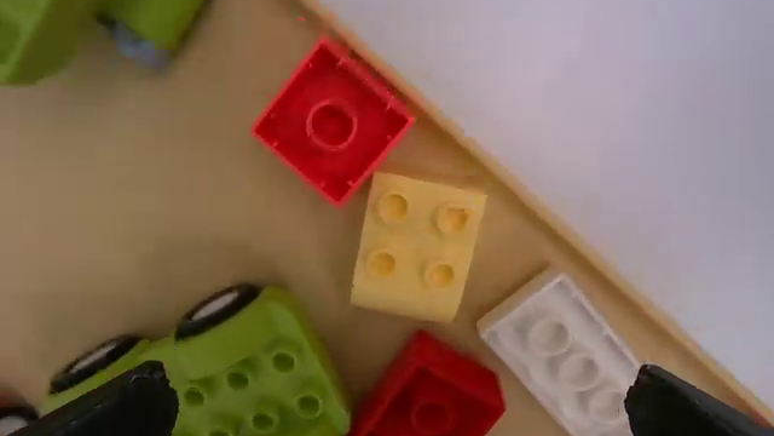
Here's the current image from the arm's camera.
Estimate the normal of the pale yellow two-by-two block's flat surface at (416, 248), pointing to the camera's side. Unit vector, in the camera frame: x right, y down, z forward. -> [-0.04, 0.28, -0.96]
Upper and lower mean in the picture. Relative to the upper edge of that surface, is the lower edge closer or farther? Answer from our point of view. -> Farther.
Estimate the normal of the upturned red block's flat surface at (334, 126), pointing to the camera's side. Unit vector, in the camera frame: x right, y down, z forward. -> [-0.06, 0.26, -0.96]
